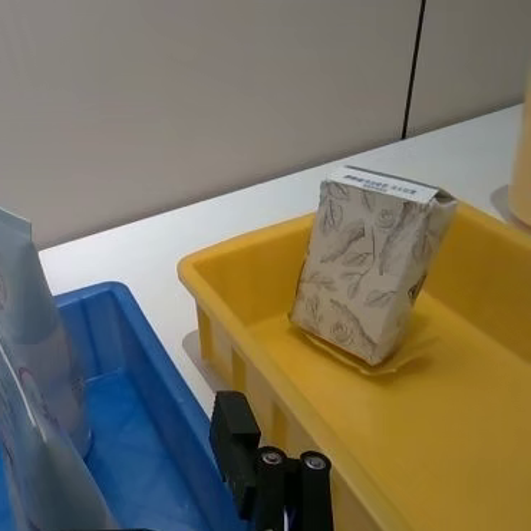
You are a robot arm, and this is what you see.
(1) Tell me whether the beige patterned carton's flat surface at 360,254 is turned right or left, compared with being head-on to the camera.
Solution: Left
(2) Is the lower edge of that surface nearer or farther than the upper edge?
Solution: Farther
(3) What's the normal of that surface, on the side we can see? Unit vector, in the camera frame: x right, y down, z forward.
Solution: x=-0.67, y=0.32, z=-0.66
